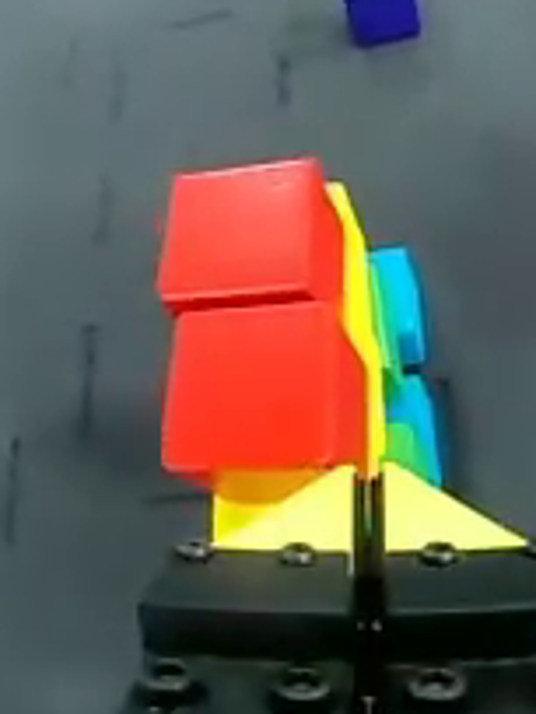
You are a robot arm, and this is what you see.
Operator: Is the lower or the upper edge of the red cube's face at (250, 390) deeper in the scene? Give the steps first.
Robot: Normal (right, down, forward): x=-0.28, y=-0.38, z=-0.88
Result: Upper
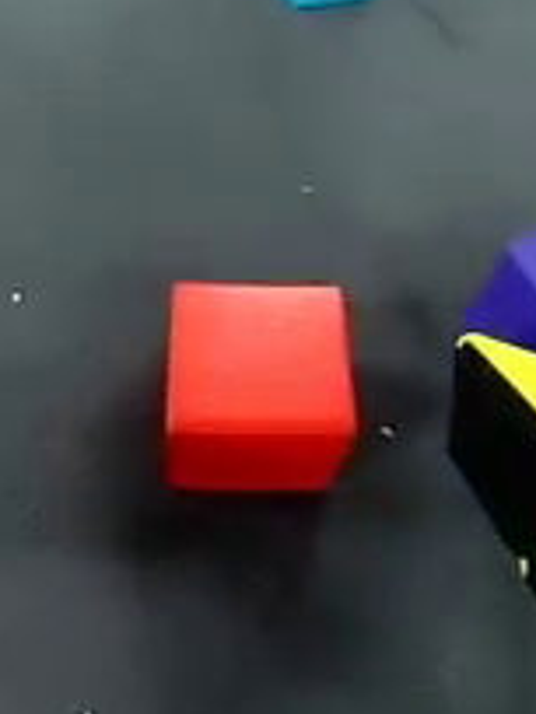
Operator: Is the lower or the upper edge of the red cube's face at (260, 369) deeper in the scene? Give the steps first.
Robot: Normal (right, down, forward): x=0.08, y=-0.51, z=-0.86
Result: Upper
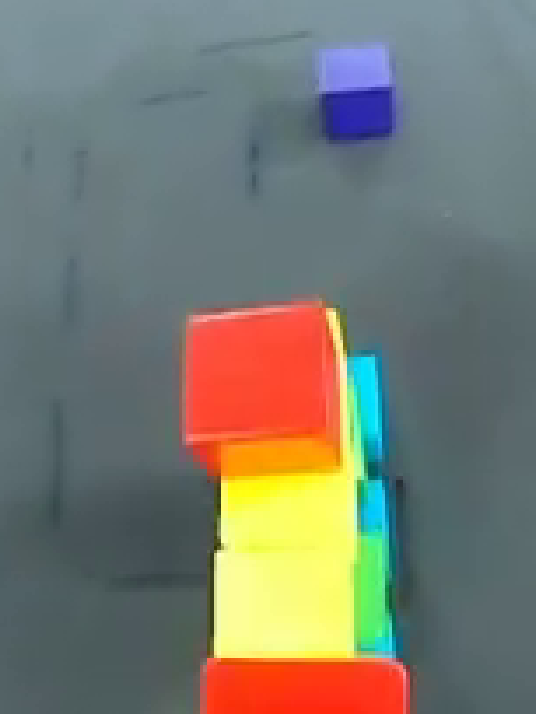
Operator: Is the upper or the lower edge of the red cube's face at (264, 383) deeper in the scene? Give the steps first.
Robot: Normal (right, down, forward): x=-0.16, y=-0.42, z=-0.89
Result: Upper
